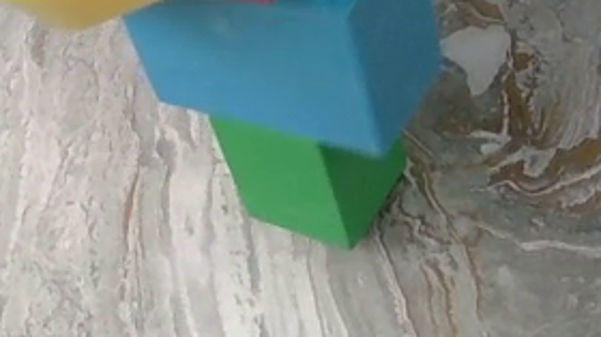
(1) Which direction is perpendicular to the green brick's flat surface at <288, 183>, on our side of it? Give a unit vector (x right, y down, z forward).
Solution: x=-0.52, y=0.72, z=-0.46
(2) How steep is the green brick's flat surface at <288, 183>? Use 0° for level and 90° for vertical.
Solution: 74 degrees
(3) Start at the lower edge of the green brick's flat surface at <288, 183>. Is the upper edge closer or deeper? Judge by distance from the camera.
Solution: closer
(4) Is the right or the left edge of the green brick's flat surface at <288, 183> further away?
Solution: left
